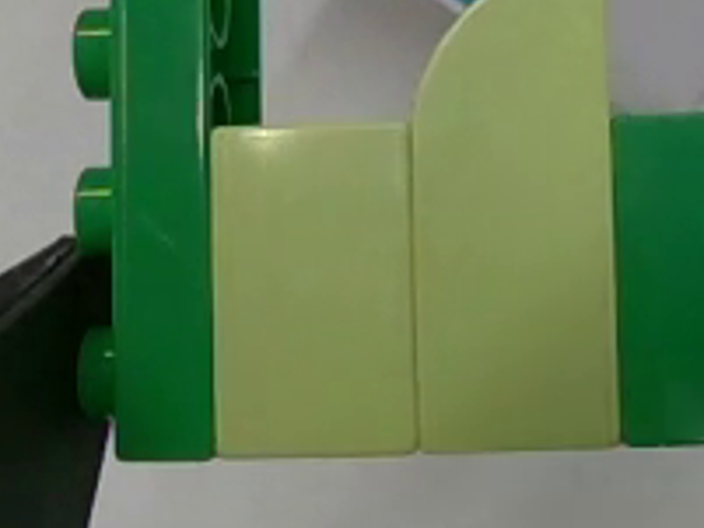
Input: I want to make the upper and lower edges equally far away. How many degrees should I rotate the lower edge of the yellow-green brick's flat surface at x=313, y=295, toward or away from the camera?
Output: turn it 1° away from the camera
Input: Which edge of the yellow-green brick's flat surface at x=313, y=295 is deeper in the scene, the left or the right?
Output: left
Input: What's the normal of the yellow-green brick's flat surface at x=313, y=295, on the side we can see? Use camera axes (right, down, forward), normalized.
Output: [-0.16, -0.04, -0.99]
